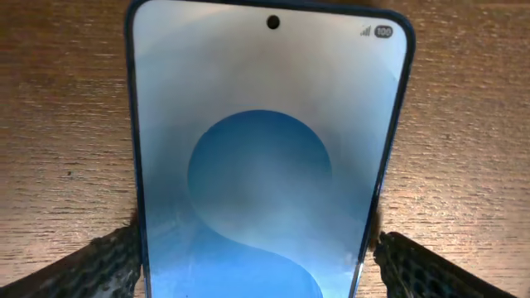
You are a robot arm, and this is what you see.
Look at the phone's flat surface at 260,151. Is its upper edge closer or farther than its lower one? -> closer
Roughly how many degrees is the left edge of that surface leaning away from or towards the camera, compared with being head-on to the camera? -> towards by 1 degree
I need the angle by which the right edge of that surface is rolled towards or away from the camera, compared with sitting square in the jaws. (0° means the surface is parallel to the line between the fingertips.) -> away by 2 degrees
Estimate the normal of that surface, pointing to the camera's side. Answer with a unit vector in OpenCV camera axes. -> x=0.04, y=0.30, z=-0.95
